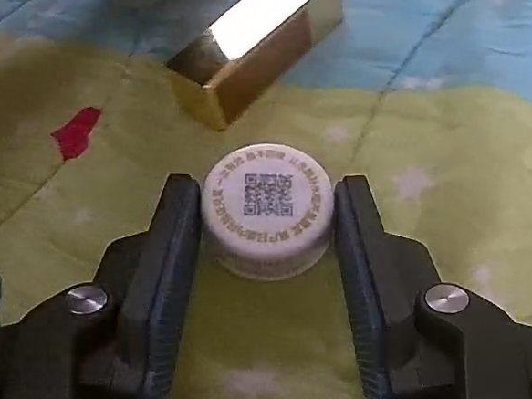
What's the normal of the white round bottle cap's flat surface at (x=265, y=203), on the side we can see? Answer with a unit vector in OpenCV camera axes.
(-0.03, -0.40, -0.92)
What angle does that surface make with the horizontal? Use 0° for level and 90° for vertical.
12°
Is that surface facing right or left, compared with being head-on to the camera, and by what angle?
left by 2°
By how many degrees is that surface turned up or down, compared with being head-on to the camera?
up by 23°
